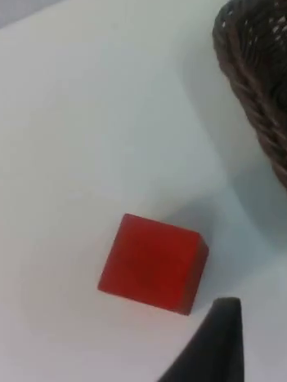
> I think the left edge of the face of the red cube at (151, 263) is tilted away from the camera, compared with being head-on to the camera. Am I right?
yes
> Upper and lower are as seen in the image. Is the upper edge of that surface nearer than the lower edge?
no
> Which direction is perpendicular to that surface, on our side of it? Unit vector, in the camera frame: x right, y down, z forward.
x=-0.26, y=-0.30, z=-0.92
